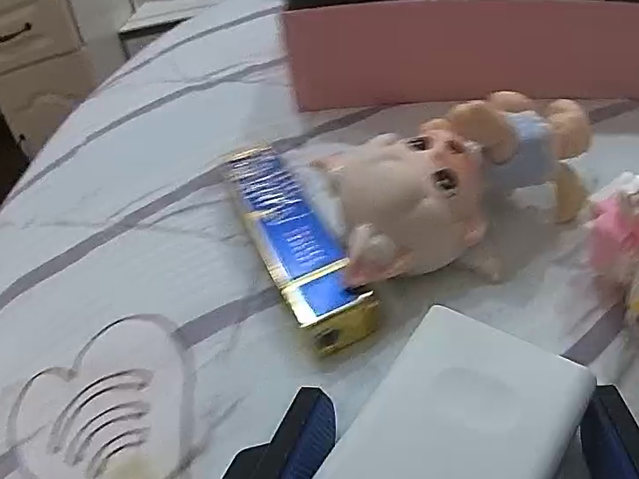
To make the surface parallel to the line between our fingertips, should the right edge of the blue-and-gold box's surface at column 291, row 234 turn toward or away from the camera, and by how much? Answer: turn it 1° toward the camera
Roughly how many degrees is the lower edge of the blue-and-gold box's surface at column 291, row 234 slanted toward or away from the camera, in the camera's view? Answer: 45° toward
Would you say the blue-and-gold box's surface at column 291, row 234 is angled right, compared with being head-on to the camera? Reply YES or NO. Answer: NO
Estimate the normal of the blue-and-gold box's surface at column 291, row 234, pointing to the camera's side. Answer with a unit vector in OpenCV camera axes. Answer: x=-0.14, y=-0.69, z=-0.71
